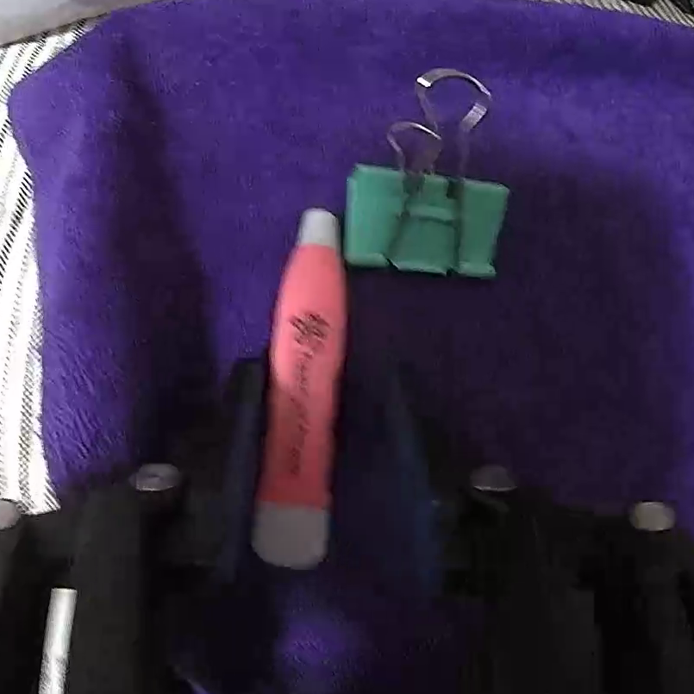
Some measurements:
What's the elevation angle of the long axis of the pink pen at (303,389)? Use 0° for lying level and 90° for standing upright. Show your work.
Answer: Ends: lower (284,567); upper (322,210)
Axis, upper to lower (right, down, forward): x=-0.07, y=0.95, z=-0.30
Up: x=0.10, y=-0.27, z=-0.96
Result: 1°
